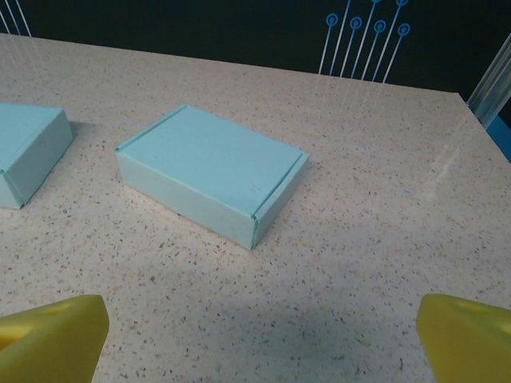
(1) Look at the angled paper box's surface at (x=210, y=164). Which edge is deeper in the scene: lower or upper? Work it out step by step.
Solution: Normal (right, down, forward): x=0.08, y=-0.70, z=-0.71
Result: The upper edge
